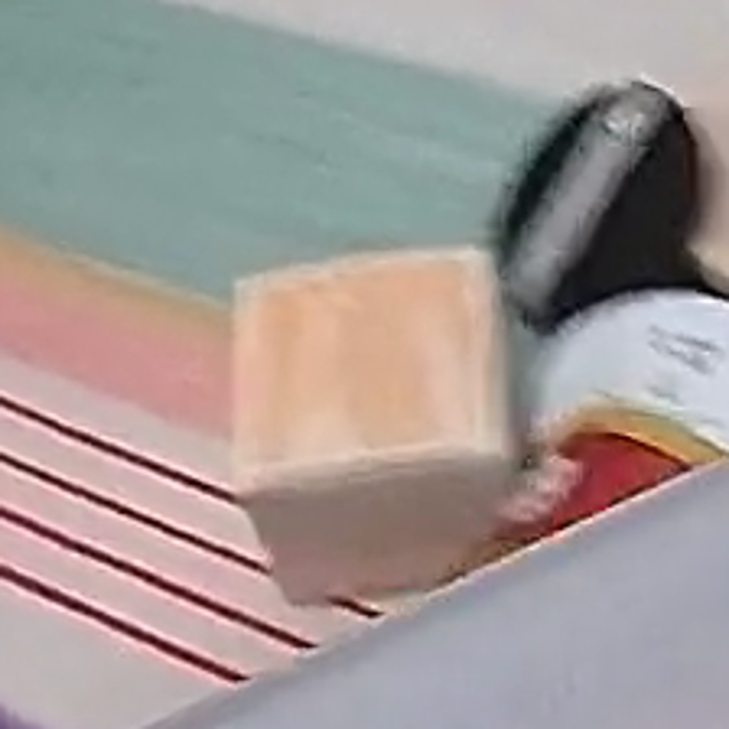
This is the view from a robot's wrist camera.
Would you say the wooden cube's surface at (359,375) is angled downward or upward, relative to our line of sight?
up
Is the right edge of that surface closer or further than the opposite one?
closer
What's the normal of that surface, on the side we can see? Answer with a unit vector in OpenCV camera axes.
[-0.21, -0.59, -0.78]
